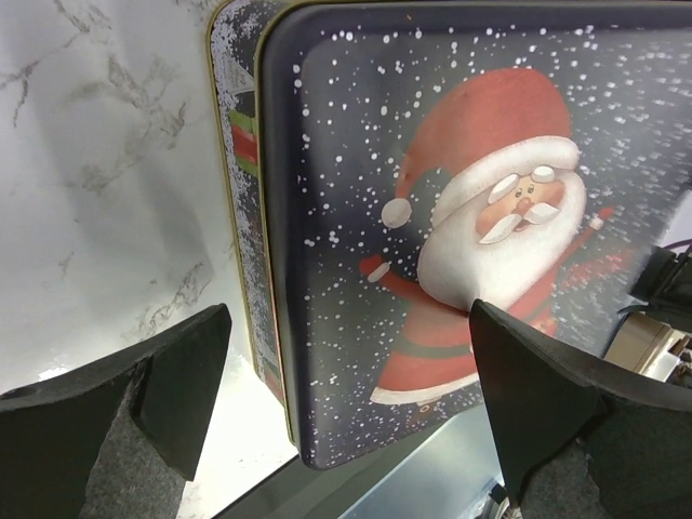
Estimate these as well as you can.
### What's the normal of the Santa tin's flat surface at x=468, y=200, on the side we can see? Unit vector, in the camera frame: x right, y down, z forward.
(0.41, 0.51, -0.76)

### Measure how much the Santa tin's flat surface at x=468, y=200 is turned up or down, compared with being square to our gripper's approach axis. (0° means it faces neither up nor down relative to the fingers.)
up by 16 degrees

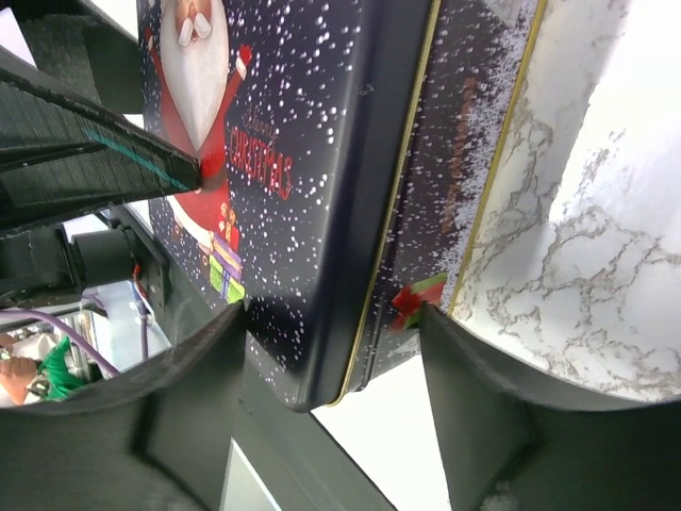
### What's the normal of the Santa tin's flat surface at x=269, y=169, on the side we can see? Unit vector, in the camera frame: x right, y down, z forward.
(-0.77, 0.17, -0.61)

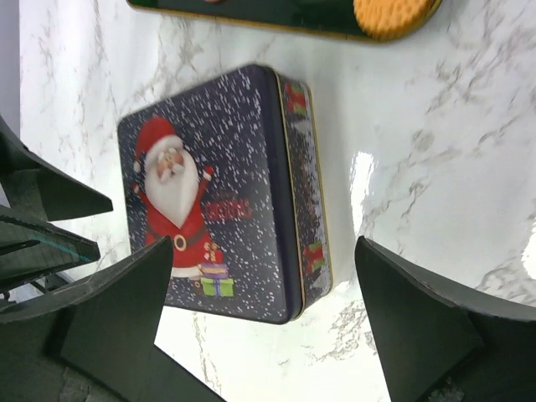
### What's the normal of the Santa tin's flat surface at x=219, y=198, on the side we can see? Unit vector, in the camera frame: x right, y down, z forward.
(-0.57, 0.08, -0.82)

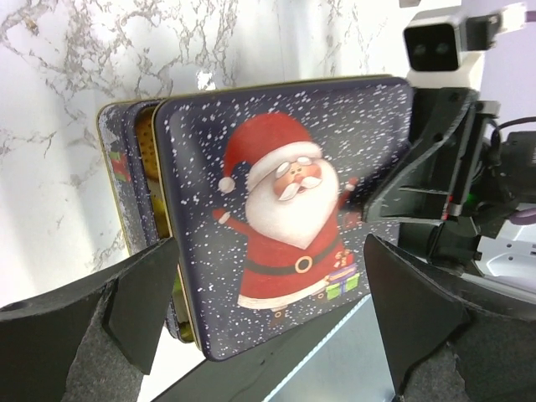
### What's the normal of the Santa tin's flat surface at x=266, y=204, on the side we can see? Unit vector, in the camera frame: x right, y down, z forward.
(0.48, 0.29, -0.83)

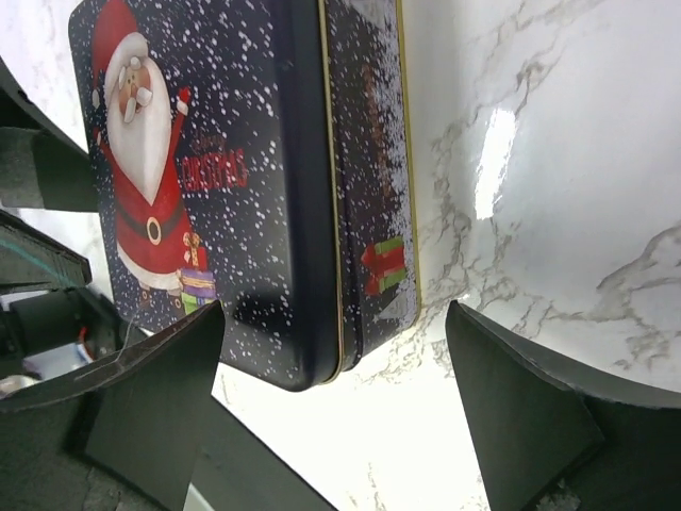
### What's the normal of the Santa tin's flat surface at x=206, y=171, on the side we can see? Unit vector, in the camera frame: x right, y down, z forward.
(-0.65, 0.17, -0.74)

